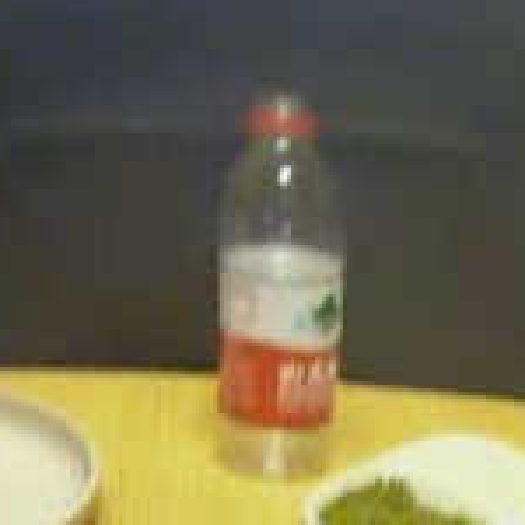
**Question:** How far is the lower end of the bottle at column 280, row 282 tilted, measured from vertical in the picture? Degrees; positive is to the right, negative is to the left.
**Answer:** -1

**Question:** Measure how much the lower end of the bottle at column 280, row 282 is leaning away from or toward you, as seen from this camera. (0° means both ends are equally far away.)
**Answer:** Away by 9 degrees.

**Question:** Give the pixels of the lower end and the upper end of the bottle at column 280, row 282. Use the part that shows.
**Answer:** column 270, row 476 and column 278, row 91

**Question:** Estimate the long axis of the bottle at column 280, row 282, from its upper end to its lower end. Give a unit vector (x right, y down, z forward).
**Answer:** x=-0.05, y=0.99, z=0.13

